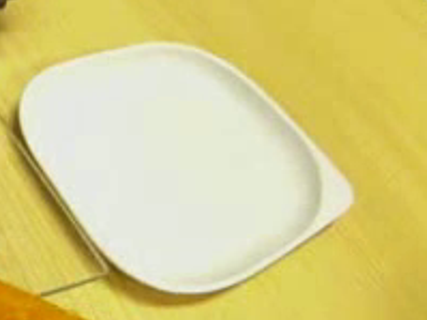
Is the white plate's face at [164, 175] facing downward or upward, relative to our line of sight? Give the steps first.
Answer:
Normal (right, down, forward): (0.45, -0.62, -0.64)
Result: up
